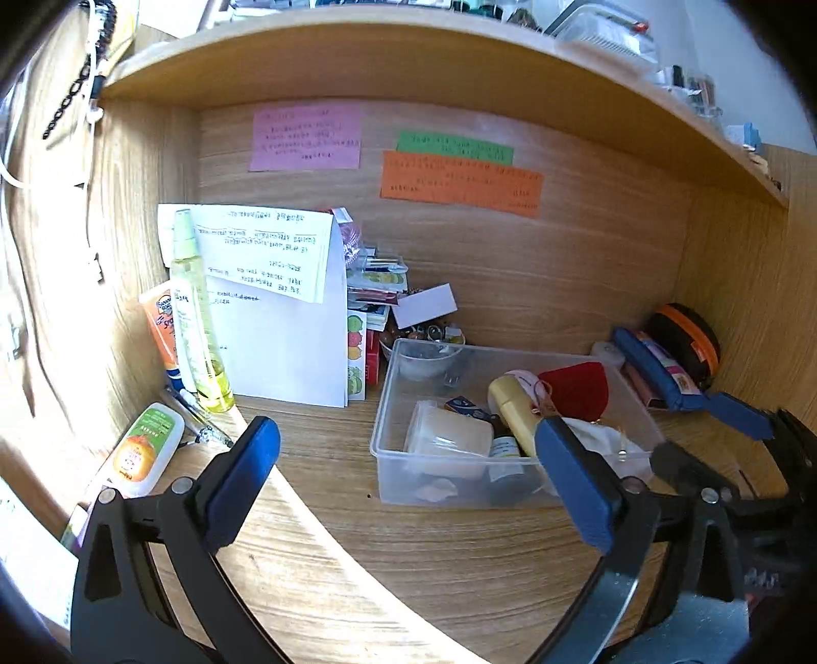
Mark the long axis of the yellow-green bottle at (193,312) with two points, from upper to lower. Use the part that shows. (182,209) and (219,413)
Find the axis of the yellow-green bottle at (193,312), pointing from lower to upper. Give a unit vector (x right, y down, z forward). [0.08, -0.90, -0.44]
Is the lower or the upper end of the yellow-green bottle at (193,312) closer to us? The upper end.
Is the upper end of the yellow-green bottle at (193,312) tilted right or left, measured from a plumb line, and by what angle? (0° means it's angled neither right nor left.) Right by 2 degrees.
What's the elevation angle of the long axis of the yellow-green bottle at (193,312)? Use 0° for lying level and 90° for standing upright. 88 degrees.
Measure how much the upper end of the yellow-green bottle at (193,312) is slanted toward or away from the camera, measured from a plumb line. Away from the camera by 1 degree.
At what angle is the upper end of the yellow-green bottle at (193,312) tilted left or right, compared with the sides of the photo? Left by 10 degrees.
